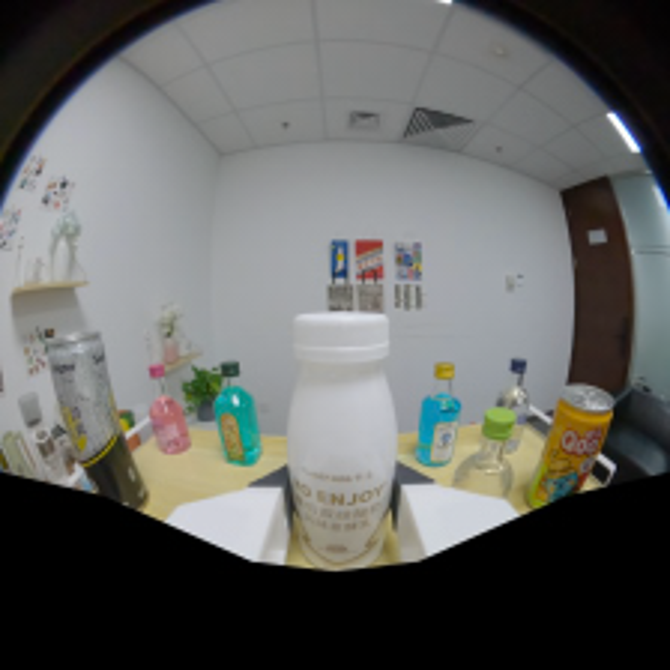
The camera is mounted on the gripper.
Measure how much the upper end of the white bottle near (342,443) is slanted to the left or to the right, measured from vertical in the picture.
right by 1°
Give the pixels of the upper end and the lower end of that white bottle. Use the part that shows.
(343,312) and (340,569)
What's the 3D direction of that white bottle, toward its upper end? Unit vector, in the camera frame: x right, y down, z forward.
x=0.00, y=-1.00, z=-0.04
